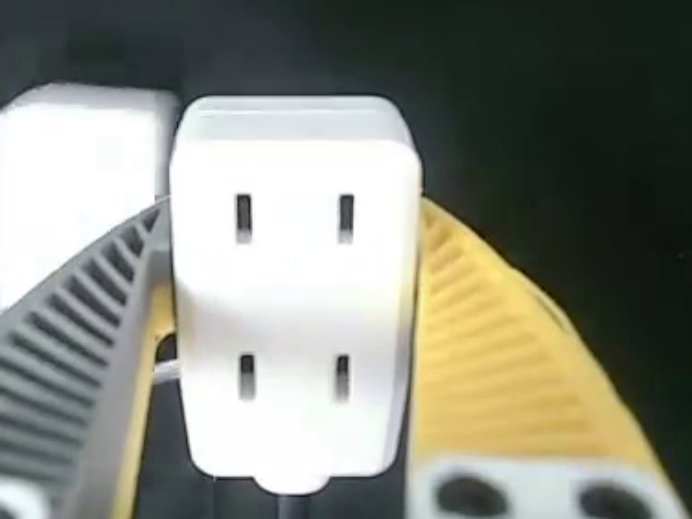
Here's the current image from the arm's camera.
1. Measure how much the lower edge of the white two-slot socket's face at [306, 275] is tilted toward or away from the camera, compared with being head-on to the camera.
26° away from the camera
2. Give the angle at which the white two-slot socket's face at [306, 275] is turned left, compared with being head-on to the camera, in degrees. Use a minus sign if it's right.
-1
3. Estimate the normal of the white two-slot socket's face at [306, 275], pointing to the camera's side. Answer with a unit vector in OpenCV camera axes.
x=0.07, y=0.42, z=-0.91
